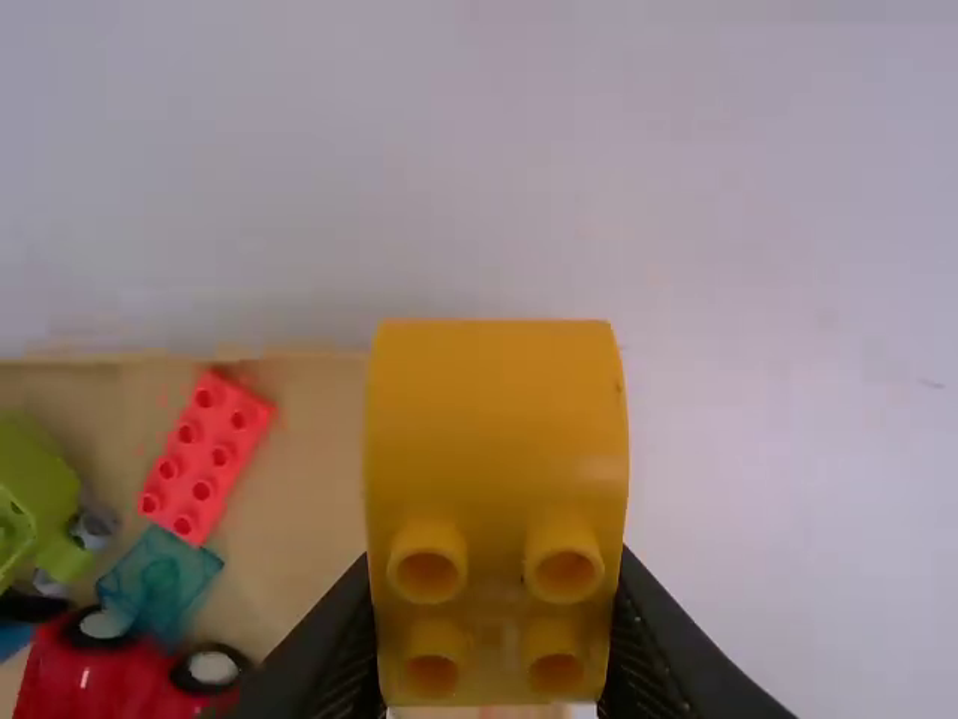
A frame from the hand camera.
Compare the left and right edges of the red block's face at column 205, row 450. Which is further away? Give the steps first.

Normal (right, down, forward): x=-0.27, y=0.00, z=-0.96
Result: the left edge

